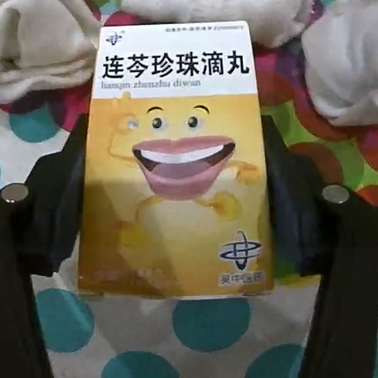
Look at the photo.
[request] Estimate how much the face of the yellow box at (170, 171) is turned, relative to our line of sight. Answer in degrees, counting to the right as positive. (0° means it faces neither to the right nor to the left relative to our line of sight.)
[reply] -5
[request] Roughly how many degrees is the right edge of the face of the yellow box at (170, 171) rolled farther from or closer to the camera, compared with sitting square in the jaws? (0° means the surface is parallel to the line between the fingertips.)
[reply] 5 deg closer
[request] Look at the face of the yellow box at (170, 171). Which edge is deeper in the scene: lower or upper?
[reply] upper
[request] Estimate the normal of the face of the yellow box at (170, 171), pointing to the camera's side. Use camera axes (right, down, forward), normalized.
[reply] x=-0.04, y=-0.15, z=-0.99
